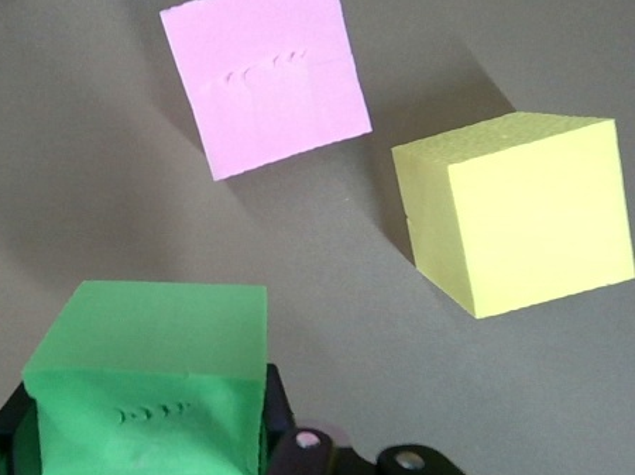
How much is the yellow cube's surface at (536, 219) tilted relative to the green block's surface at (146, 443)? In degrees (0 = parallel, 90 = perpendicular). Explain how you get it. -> Normal (right, down, forward): (0.20, 0.26, -0.95)
Other normal: (0.15, 0.23, -0.96)
Result: 3°
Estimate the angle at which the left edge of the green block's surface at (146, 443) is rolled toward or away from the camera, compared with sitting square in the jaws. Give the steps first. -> Normal (right, down, forward): (0.15, 0.23, -0.96)
Line between the fingertips: (0.97, -0.03, 0.23)
Result: 4° away
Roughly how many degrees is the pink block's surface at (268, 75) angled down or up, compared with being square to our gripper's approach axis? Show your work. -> Normal (right, down, forward): (0.21, 0.26, -0.94)
Fingers: (-0.23, -0.15, 0.96)
Result: 6° down
